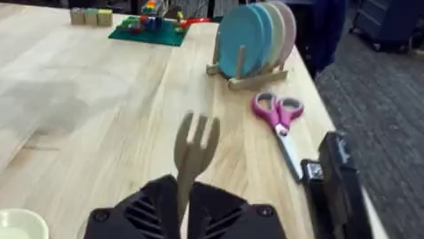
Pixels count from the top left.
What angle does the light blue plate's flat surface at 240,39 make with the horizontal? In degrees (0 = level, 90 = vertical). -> 80°
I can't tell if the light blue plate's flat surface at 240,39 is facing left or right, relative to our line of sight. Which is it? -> left
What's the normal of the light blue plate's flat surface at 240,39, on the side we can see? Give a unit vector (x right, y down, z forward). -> [-0.73, 0.12, -0.67]
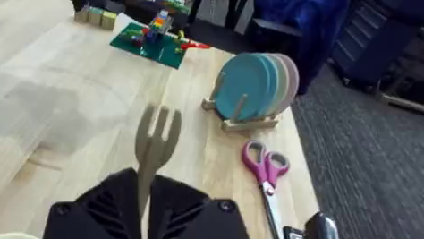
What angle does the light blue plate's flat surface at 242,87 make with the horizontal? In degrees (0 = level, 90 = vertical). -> 80°
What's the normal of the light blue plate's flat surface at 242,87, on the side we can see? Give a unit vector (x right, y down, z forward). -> [-0.65, -0.02, -0.76]
